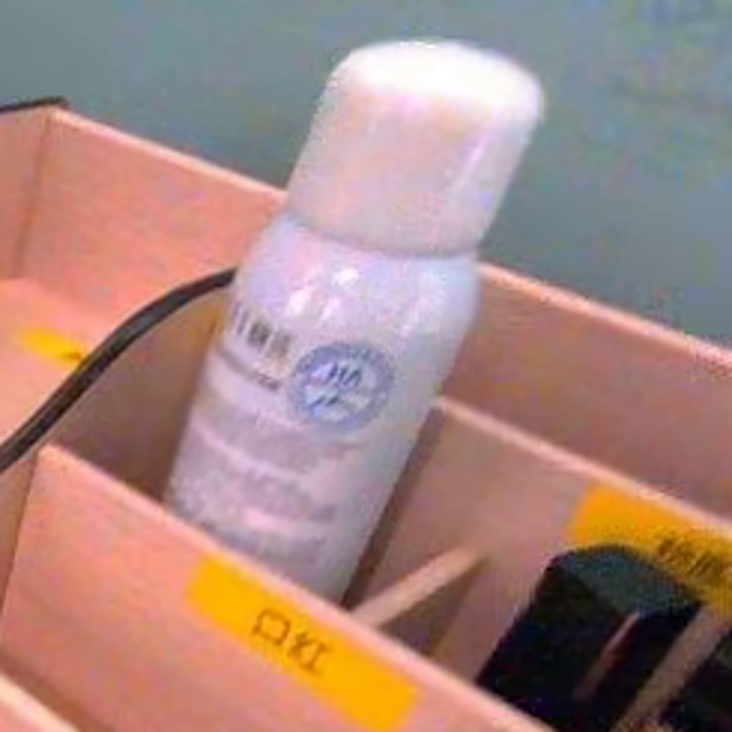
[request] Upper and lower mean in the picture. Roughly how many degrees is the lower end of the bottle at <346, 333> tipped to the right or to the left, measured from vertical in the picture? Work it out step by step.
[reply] Ends: lower <255, 577>; upper <454, 43>
Result: 20° left.
